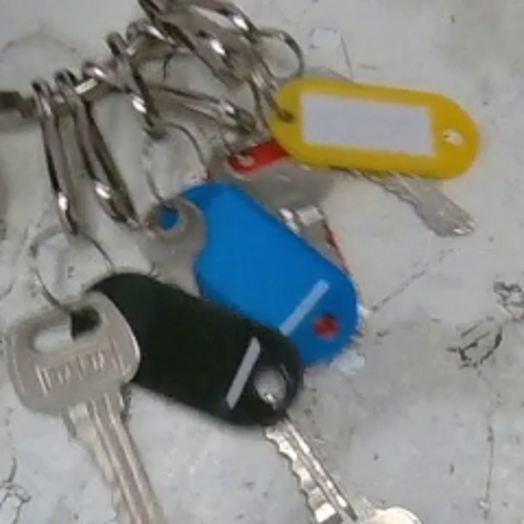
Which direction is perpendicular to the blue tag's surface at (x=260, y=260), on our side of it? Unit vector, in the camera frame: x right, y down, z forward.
(-0.32, -0.39, -0.87)
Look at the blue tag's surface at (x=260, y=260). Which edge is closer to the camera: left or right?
right
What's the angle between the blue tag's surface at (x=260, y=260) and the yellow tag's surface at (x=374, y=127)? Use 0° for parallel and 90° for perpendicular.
21 deg
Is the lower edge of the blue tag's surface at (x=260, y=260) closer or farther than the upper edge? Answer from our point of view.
closer
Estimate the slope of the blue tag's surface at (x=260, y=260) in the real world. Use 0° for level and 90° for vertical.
18 deg
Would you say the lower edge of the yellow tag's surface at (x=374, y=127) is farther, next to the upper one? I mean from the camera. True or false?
false
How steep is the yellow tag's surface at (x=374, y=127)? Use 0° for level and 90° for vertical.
5 deg
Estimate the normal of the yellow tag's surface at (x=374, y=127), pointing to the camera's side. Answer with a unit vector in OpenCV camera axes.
(0.05, -0.42, -0.91)
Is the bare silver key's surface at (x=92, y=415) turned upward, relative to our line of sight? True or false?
true
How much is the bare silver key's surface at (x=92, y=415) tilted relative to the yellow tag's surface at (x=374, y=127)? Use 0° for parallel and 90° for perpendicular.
6 deg
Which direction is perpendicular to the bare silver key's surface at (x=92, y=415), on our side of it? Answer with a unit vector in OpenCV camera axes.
(-0.06, -0.46, -0.89)
